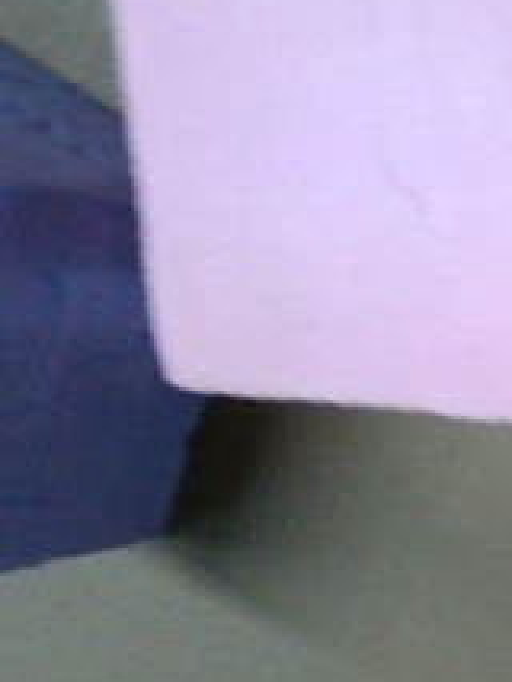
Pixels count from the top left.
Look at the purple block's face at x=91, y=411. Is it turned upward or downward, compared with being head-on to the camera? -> down
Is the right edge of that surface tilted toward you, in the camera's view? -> no
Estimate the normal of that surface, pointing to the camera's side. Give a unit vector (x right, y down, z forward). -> (0.70, 0.47, -0.54)
